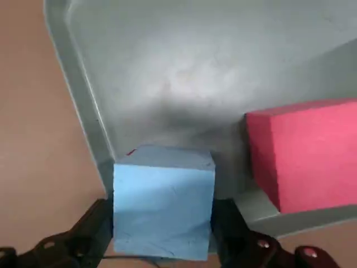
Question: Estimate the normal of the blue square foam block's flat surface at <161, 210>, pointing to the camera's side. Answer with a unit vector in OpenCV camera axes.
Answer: (-0.03, 0.14, -0.99)

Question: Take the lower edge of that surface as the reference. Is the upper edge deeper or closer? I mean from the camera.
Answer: Closer.

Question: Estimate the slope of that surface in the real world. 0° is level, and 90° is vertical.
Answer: 2 degrees.

